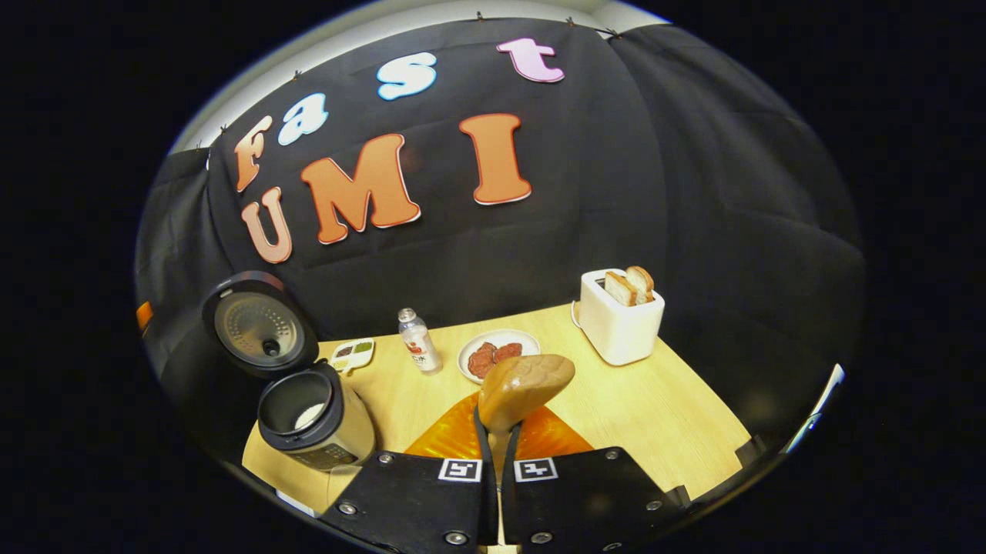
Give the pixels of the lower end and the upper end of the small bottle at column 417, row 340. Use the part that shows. column 432, row 372 and column 404, row 308
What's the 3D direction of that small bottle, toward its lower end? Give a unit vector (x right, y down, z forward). (0.21, 0.95, 0.25)
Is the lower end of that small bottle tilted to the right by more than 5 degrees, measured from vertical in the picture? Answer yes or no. yes
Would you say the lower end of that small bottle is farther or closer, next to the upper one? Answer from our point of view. farther
